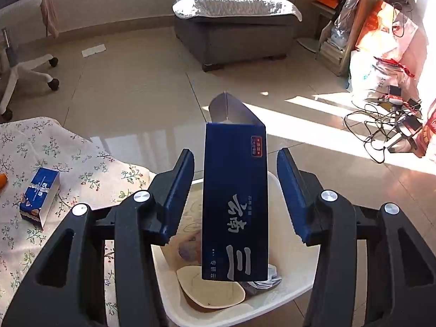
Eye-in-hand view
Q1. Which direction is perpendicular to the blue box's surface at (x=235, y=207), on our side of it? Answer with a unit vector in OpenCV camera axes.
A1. (-0.01, -0.19, -0.98)

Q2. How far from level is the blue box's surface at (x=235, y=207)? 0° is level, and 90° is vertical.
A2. 25 deg

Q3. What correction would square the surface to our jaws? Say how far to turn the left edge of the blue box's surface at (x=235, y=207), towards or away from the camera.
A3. turn it 3 deg away from the camera

